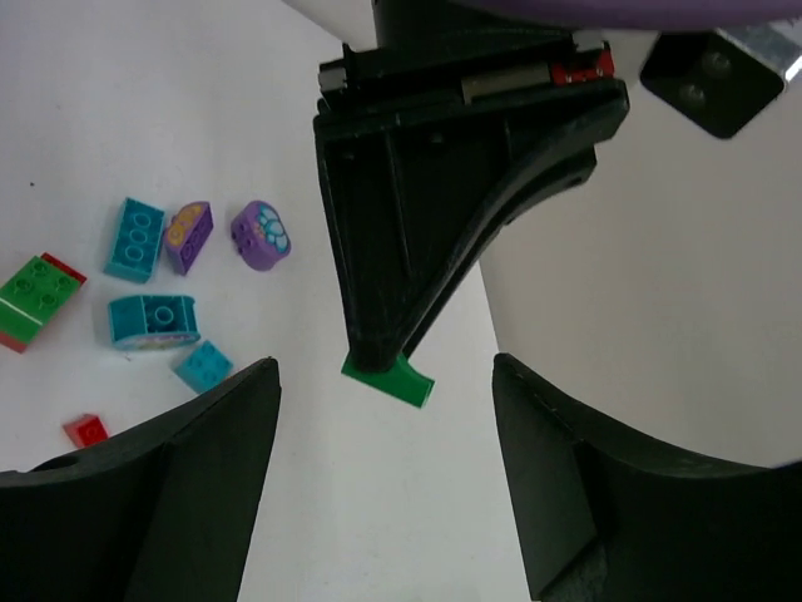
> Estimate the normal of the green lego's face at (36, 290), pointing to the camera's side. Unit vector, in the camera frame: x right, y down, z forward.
[0.71, -0.36, -0.61]
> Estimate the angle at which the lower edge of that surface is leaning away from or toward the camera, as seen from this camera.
23 degrees toward the camera
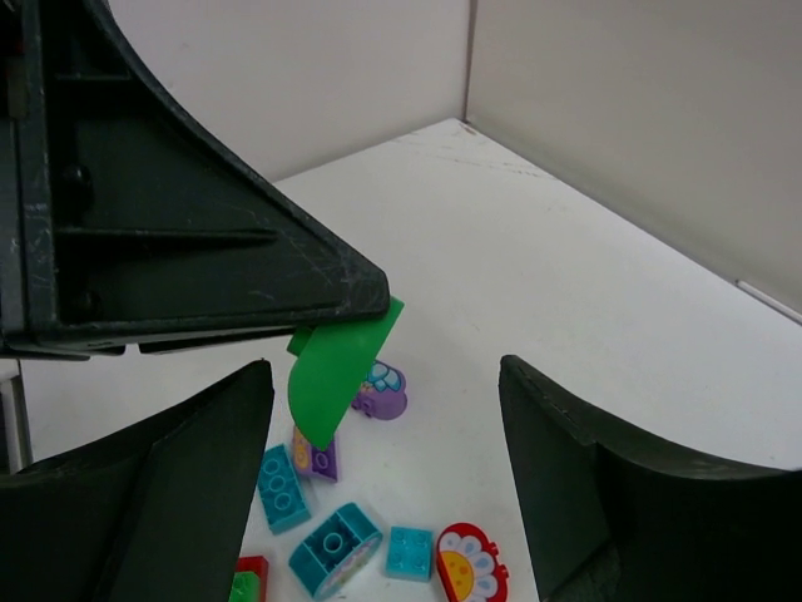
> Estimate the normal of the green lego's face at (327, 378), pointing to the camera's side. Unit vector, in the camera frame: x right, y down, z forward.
[0.19, 0.05, -0.98]
